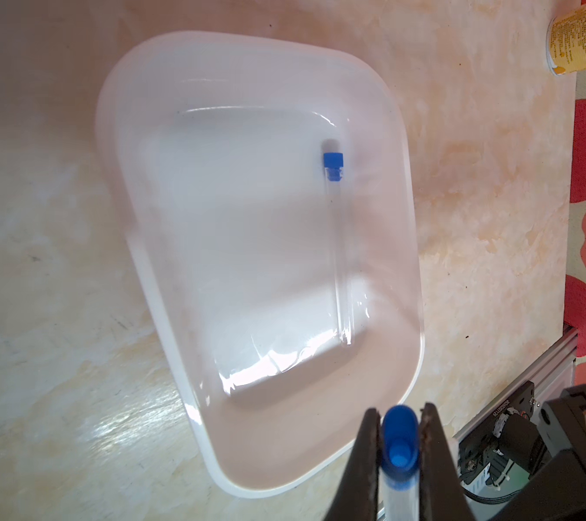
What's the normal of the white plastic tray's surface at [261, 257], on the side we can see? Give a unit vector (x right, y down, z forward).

x=0.33, y=0.16, z=-0.93

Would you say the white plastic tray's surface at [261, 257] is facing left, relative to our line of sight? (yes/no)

no

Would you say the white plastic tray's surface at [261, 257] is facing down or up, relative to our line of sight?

down

